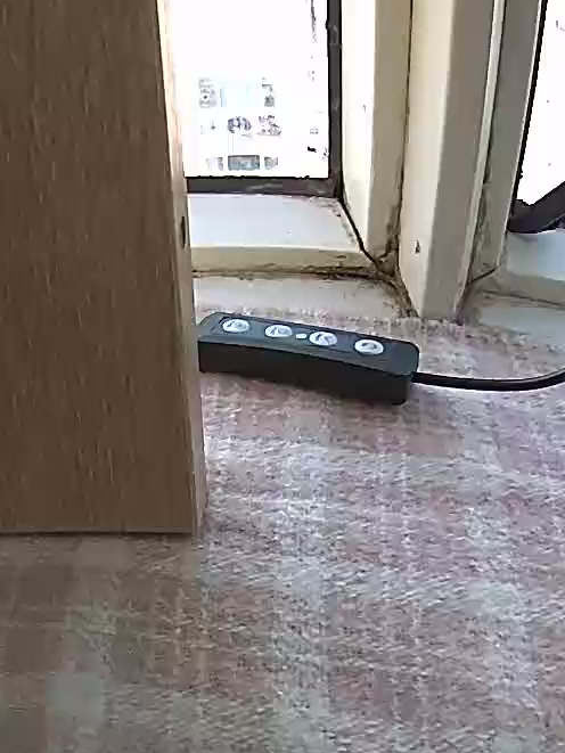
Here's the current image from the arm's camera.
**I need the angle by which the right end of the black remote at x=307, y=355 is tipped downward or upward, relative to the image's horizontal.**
10° down

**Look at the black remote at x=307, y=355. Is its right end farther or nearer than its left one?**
Nearer

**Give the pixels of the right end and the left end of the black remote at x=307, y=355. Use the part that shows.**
x=418, y=379 and x=195, y=338

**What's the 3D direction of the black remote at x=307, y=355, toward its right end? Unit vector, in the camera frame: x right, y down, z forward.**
[0.95, 0.17, -0.28]

